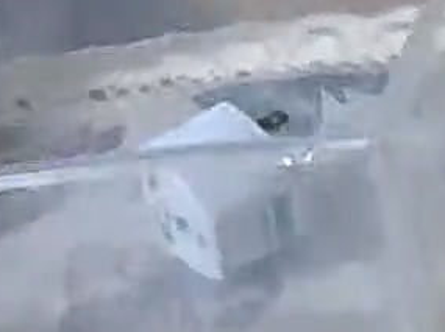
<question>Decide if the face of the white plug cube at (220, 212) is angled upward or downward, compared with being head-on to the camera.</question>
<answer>Downward.</answer>
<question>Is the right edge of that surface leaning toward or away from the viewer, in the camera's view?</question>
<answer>Toward the viewer.</answer>
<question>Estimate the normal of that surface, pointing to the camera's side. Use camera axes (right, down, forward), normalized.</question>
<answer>(-0.32, 0.54, -0.78)</answer>
